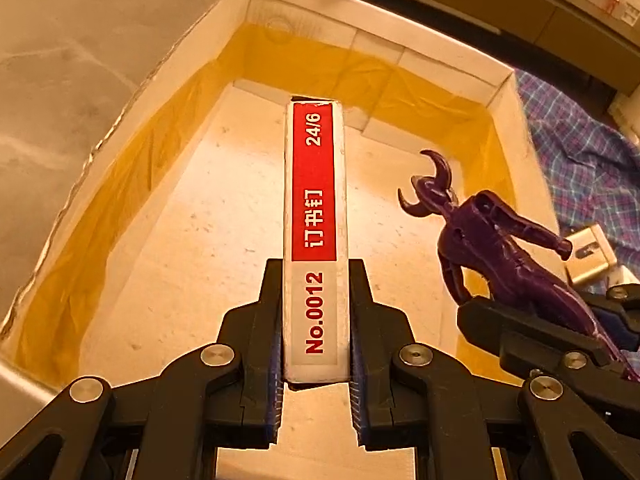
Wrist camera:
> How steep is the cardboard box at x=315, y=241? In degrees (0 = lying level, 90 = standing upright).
20 deg
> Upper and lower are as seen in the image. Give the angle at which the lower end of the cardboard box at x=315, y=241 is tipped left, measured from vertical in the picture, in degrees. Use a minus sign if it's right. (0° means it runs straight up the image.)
-1
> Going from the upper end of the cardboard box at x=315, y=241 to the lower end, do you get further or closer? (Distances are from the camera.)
Closer
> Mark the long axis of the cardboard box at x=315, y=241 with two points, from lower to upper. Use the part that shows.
x=316, y=384 and x=313, y=97
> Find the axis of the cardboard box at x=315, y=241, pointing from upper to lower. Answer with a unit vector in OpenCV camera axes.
x=0.01, y=0.98, z=-0.18
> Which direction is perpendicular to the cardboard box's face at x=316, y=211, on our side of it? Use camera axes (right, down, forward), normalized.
x=0.05, y=-0.20, z=-0.98
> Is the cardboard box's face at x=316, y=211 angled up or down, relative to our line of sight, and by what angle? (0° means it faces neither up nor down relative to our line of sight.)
15 deg up
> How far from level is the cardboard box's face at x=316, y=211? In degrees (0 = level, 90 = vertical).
24 deg
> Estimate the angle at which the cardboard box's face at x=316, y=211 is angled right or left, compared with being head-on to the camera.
2 deg right
